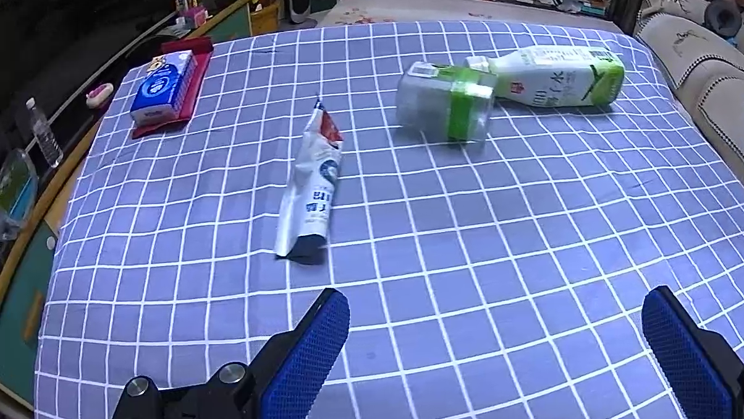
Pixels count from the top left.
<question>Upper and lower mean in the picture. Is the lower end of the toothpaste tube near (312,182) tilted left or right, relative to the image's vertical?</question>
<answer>Left.</answer>
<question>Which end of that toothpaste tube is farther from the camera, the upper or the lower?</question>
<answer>Upper.</answer>
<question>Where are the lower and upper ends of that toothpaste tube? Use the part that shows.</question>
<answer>(298,262) and (331,103)</answer>
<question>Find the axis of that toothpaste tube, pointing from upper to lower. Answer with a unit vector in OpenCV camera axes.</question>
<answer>[-0.06, 0.80, -0.60]</answer>
